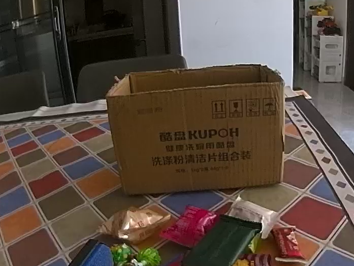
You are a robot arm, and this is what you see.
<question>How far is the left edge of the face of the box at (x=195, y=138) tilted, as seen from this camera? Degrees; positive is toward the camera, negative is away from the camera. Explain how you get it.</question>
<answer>Normal (right, down, forward): x=-0.07, y=0.40, z=-0.92
Result: -1</answer>
